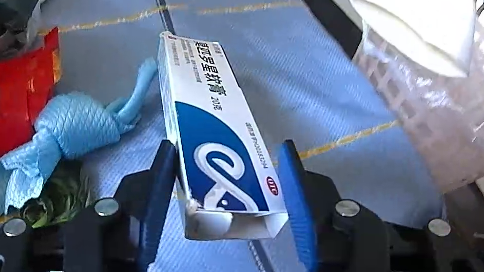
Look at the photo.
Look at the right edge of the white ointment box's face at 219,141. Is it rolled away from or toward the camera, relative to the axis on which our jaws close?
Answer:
away from the camera
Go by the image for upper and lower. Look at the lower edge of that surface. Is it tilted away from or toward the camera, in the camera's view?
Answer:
toward the camera
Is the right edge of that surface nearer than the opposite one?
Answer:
no
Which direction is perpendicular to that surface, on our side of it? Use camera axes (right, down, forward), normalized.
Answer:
(0.36, -0.68, -0.64)
